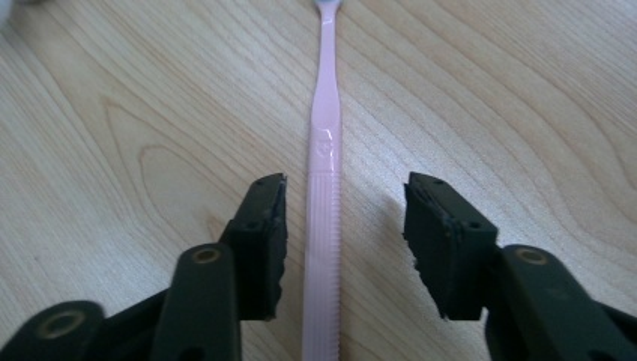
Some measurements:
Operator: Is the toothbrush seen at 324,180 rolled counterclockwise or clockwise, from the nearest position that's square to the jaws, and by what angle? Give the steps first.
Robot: Ends: upper 329,0; lower 319,360
Axis, lower to upper (right, down, forward): x=0.03, y=-0.98, z=0.19
Fingers: x=-0.01, y=-0.31, z=0.95
Result: 2 degrees clockwise
